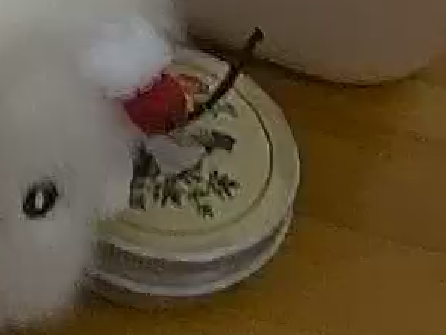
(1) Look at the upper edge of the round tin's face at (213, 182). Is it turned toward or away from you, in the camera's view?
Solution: away
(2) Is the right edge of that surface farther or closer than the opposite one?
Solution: farther
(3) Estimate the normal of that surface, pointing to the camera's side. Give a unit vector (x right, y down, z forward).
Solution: x=0.28, y=-0.55, z=-0.78
